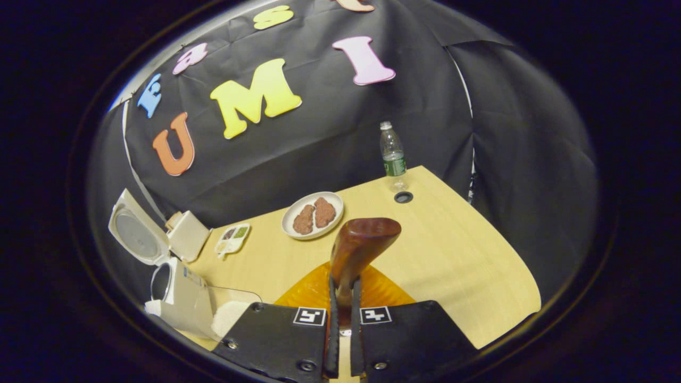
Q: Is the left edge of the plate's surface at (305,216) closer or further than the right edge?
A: Further
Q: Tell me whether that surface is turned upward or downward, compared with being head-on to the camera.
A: Upward
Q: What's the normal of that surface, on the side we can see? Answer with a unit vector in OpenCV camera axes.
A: [-0.35, -0.77, -0.53]
